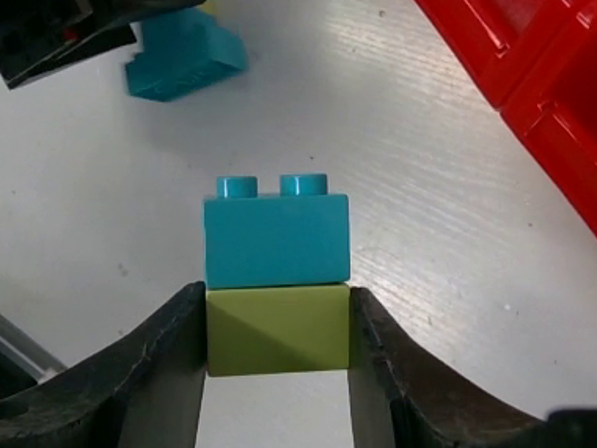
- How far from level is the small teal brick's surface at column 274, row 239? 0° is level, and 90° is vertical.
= 34°
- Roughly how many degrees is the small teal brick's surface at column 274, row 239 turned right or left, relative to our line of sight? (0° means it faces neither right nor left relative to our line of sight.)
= 4° right
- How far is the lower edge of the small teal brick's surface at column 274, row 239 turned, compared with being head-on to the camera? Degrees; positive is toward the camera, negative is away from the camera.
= 0
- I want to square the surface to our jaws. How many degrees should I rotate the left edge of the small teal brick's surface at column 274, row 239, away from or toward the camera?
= turn it 7° away from the camera
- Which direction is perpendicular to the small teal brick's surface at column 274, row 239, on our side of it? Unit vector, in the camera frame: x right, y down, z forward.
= x=0.10, y=-0.02, z=-0.99
